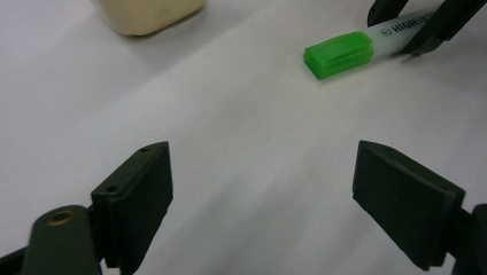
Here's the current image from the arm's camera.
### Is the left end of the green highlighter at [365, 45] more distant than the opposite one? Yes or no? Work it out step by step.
Ends: left [306, 67]; right [441, 16]
Axis, right to left (right, down, forward): (-0.92, 0.38, -0.13)
Result: no

